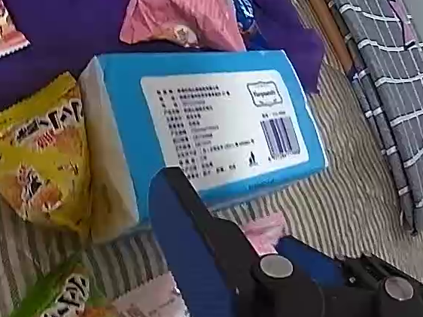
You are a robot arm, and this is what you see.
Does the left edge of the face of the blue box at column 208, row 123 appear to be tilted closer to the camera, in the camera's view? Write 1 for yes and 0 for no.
1
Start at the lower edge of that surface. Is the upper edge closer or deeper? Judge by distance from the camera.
deeper
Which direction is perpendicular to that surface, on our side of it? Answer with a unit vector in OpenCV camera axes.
x=0.60, y=-0.33, z=-0.73
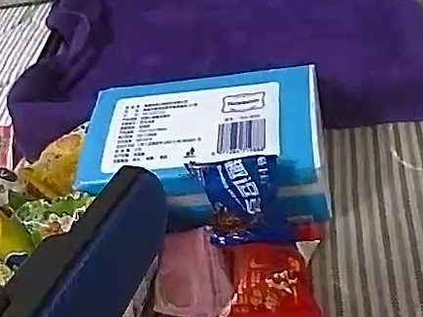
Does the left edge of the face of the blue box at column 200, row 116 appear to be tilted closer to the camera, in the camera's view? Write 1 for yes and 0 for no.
0
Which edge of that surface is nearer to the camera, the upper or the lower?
the lower edge
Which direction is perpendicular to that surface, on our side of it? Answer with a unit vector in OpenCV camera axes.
x=-0.26, y=-0.63, z=-0.73
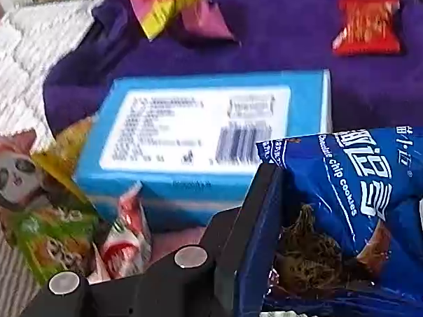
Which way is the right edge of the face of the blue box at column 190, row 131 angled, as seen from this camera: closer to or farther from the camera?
closer to the camera
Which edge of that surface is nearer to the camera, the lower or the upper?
the lower edge
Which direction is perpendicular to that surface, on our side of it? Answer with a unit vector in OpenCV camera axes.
x=-0.28, y=-0.58, z=-0.77
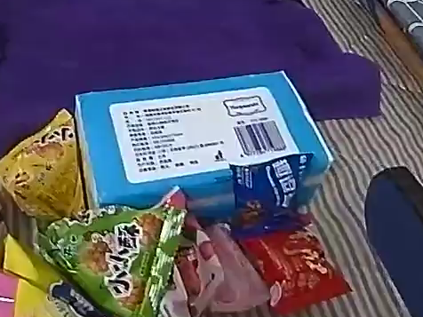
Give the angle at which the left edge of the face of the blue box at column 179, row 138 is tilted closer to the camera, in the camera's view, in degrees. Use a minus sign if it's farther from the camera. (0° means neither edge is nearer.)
10
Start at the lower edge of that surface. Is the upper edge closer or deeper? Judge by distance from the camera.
deeper
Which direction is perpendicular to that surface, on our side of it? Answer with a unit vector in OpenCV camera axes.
x=0.17, y=-0.60, z=-0.78
